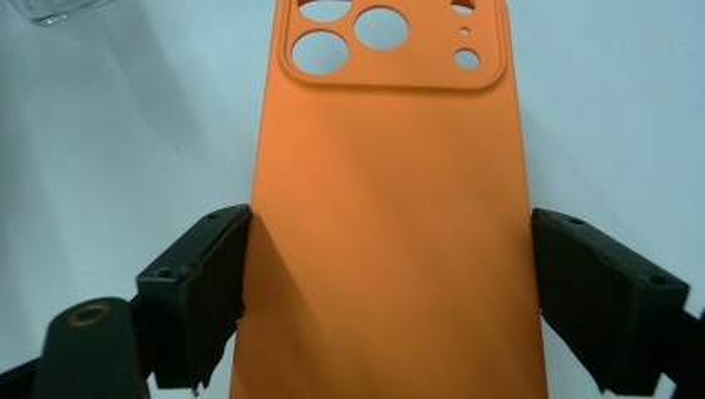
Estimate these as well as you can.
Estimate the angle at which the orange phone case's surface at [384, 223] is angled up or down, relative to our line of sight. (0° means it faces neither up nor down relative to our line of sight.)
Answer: 11° up
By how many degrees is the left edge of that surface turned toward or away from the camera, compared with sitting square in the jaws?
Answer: 2° away from the camera
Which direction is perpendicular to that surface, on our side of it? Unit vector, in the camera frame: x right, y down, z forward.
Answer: (-0.03, -0.26, -0.97)
